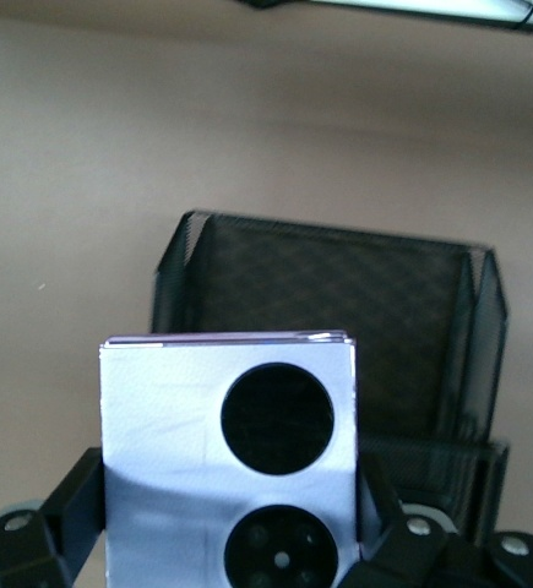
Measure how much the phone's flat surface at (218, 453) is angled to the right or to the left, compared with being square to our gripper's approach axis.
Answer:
left by 1°
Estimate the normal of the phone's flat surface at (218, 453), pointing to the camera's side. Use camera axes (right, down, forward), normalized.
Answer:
[-0.01, -0.01, -1.00]
